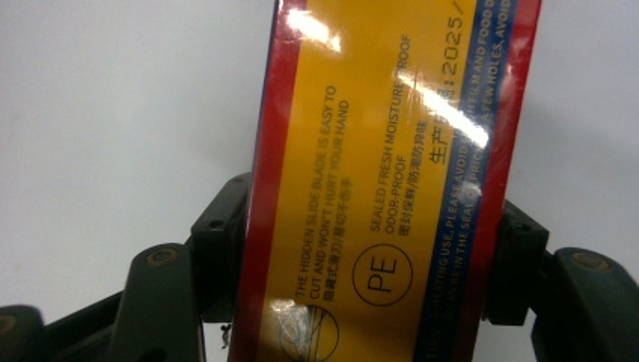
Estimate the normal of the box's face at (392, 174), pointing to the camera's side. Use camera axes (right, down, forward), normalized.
[-0.02, 0.10, -0.99]
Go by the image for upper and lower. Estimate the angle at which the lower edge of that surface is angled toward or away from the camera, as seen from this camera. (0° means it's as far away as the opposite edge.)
Away from the camera by 5°.
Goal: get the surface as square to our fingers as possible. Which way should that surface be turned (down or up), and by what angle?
Turn it down by 12°.
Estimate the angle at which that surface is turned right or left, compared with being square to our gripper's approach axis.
Left by 2°.
